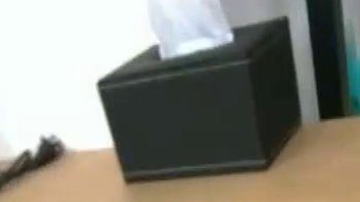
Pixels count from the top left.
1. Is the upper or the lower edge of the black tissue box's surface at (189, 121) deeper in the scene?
Lower
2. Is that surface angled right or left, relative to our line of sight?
Left
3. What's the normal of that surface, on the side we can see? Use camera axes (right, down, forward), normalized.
(-0.51, 0.32, -0.80)
